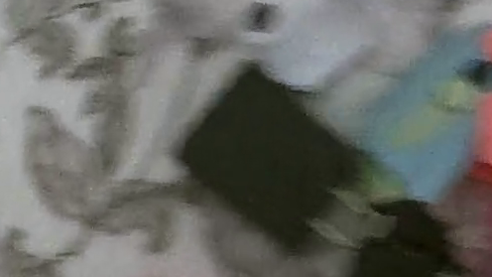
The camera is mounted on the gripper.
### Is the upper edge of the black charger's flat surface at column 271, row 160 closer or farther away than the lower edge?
Farther away

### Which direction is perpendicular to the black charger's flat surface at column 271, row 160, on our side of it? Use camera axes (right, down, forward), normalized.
x=-0.15, y=-0.34, z=-0.93

